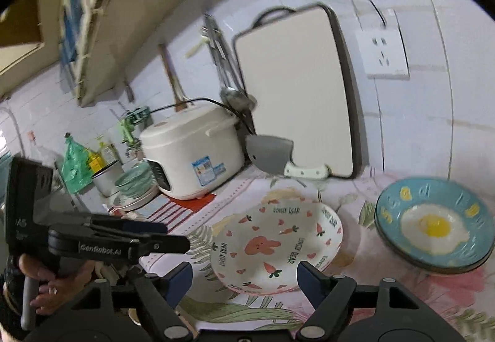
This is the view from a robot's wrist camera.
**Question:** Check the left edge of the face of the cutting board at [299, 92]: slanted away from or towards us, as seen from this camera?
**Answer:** away

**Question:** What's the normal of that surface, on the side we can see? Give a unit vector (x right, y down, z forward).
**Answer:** [-0.72, 0.35, -0.61]

